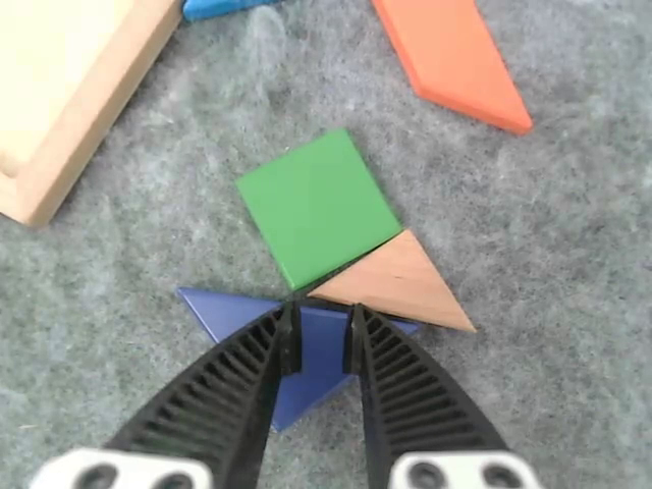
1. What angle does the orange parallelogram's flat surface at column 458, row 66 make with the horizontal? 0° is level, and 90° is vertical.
1 degree
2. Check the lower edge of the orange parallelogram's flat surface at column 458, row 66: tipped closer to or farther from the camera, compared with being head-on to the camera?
closer
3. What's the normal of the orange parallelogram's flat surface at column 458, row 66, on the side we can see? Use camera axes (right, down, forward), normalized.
x=0.01, y=-0.09, z=-1.00
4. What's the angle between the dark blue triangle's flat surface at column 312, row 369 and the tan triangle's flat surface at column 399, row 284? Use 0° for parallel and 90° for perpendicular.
3 degrees
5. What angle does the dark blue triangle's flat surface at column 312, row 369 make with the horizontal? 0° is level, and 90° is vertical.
3 degrees
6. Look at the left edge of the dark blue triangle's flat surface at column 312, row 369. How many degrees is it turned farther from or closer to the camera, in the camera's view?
closer by 2 degrees
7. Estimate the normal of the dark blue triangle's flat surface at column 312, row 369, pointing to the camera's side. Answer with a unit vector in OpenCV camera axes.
x=0.06, y=-0.05, z=-1.00
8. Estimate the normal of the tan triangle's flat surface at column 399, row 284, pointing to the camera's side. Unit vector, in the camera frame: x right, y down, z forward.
x=0.01, y=-0.06, z=-1.00
